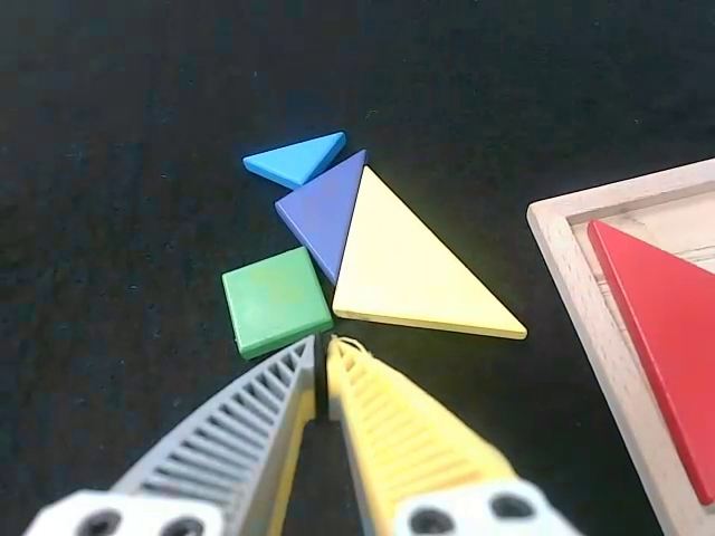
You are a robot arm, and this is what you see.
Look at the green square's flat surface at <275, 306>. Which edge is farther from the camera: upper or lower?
the upper edge
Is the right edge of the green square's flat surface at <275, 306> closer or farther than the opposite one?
closer
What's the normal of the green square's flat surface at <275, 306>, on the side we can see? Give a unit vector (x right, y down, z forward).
[-0.16, -0.48, -0.86]
